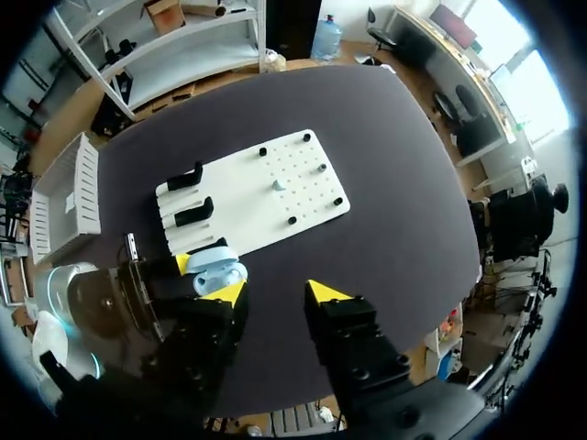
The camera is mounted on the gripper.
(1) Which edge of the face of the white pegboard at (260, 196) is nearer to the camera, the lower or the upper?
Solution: Lower.
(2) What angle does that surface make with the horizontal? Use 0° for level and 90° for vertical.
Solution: 0°.
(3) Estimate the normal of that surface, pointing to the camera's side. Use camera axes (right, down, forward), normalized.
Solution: (0.13, -0.14, -0.98)
